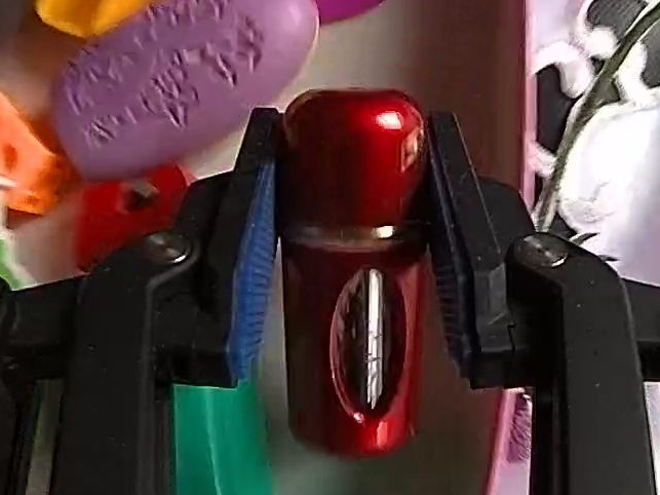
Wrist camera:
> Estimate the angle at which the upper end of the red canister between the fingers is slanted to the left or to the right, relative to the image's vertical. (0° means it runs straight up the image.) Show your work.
Ends: upper column 357, row 88; lower column 353, row 458
Result: Right by 1 degree.
